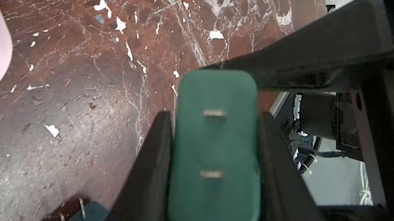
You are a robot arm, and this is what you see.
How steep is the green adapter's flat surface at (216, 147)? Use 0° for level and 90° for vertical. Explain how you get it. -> Normal (right, down, forward): (-0.05, -0.22, -0.97)
Up: (0.74, 0.16, -0.66)
Result: 55 degrees
